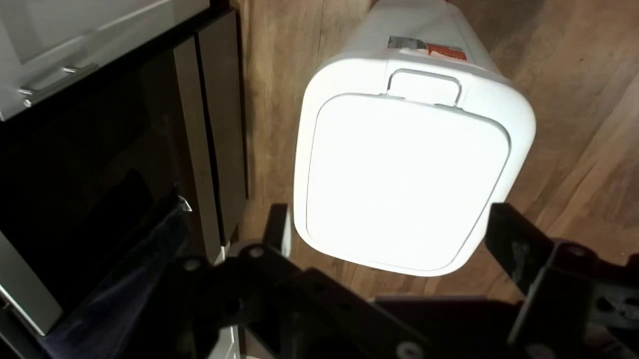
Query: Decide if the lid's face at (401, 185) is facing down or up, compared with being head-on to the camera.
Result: Down
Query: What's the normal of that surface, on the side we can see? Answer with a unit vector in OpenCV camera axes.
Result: (-0.21, 0.61, -0.76)
